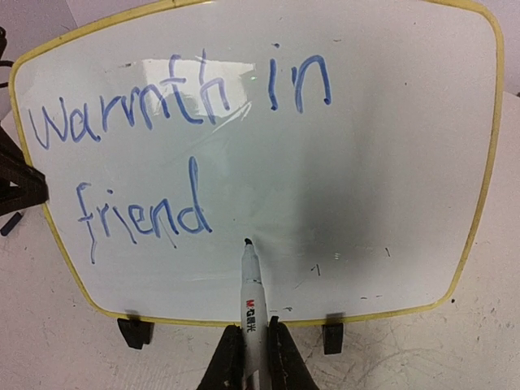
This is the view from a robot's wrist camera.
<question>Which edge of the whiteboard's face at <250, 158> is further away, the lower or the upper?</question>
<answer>lower</answer>
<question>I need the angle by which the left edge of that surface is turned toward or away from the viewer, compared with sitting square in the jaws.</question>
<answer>away by 4°</answer>
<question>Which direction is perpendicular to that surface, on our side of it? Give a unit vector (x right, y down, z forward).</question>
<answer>x=-0.05, y=0.43, z=-0.90</answer>
